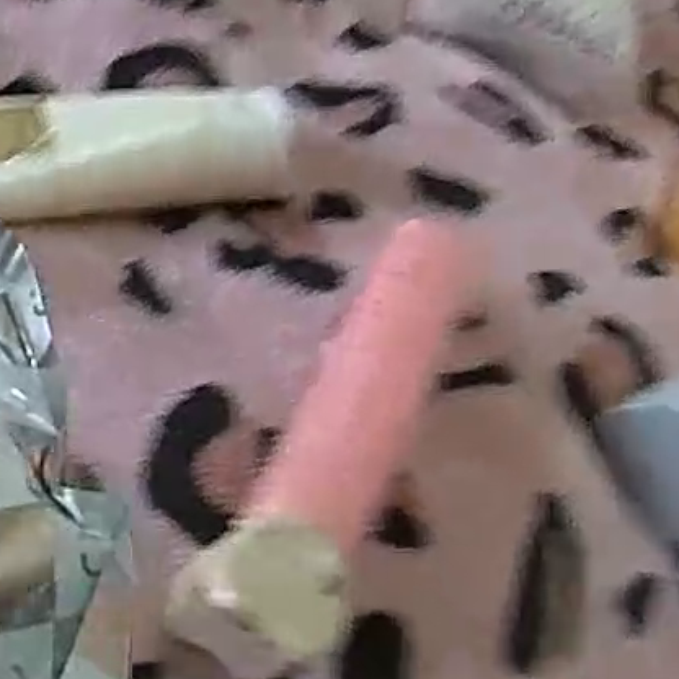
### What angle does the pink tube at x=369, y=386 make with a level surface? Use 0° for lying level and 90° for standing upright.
5°

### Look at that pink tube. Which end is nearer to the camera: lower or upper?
lower

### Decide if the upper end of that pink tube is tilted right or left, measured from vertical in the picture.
right

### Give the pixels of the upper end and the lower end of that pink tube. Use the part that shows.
x=438, y=220 and x=291, y=549

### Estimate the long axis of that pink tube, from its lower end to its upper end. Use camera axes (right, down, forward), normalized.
x=0.37, y=-0.73, z=0.57

